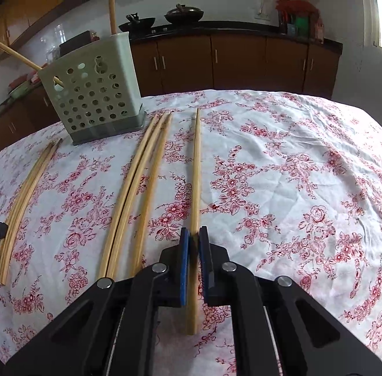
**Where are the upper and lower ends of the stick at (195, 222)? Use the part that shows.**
(198, 108) and (191, 334)

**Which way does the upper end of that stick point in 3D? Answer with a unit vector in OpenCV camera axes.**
(0.04, -0.77, 0.64)

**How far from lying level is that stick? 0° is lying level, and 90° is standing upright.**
0°.

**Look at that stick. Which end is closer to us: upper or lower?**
Lower.

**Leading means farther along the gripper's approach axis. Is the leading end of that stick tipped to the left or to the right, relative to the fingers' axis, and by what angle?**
2° right.

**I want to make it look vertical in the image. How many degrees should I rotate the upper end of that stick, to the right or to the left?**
Turn it 2° left.

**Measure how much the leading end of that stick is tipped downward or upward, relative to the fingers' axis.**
36° up.

